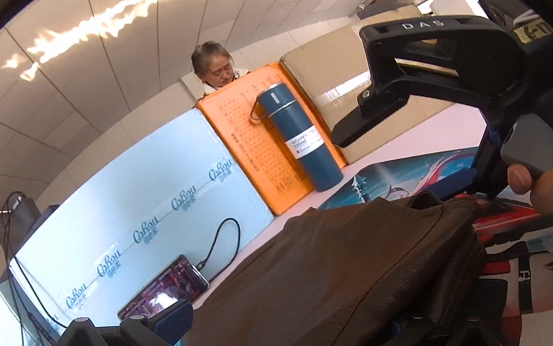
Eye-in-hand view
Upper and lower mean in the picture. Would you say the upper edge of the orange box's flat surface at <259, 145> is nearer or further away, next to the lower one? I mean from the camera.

further away

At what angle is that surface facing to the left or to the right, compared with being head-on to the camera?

to the right by 13 deg

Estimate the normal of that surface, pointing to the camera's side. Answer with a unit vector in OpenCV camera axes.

[0.29, -0.09, -0.95]

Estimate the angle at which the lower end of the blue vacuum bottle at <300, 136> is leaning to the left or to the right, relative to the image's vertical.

to the right by 33 deg

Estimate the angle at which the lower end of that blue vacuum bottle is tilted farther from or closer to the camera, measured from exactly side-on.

farther from the camera by 3 deg

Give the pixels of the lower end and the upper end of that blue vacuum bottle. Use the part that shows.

<331, 187> and <266, 88>

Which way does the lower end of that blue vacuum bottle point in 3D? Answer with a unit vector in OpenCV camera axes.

[0.55, 0.83, 0.12]

